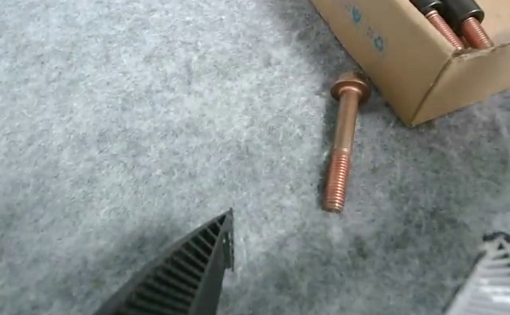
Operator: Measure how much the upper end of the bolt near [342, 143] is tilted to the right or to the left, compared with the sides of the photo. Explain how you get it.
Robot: Ends: upper [354, 72]; lower [332, 211]
Result: 9° right.
